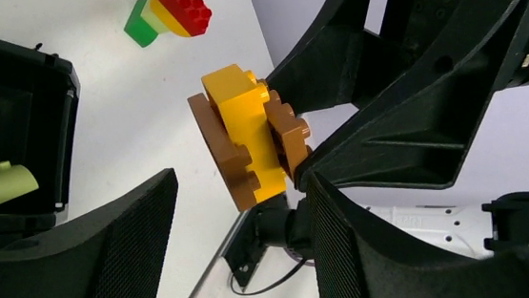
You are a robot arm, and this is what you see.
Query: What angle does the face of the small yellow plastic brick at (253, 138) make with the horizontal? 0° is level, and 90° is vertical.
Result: 49 deg
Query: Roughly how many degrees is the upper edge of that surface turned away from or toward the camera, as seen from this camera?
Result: toward the camera by 23 deg
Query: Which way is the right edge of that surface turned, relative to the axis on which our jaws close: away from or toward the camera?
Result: away from the camera
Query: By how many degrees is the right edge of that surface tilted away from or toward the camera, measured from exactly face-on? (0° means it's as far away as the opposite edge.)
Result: away from the camera by 16 deg
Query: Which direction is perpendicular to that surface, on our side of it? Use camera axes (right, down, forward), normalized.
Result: x=0.28, y=0.40, z=-0.87
